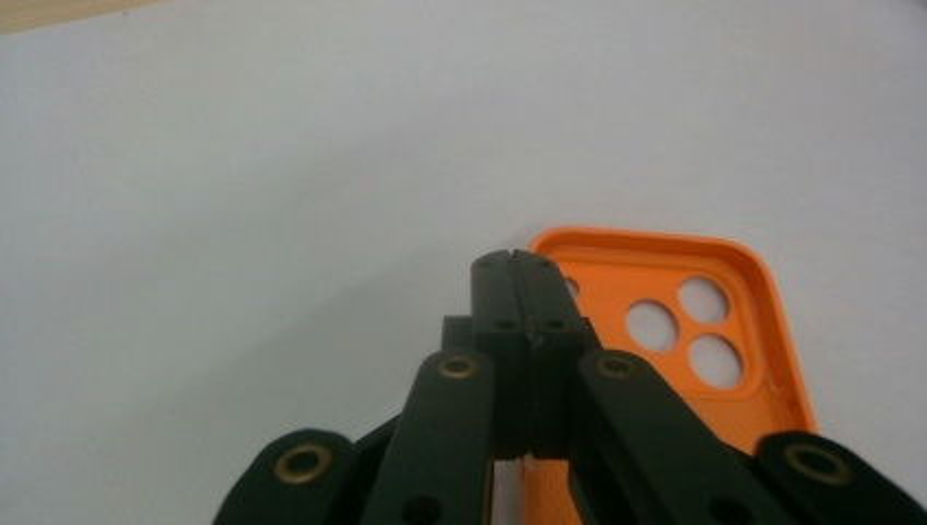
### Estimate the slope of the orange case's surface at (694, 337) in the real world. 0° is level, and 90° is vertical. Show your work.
Normal (right, down, forward): x=0.08, y=-0.46, z=-0.88
Up: x=0.10, y=-0.49, z=-0.86
Result: 2 degrees

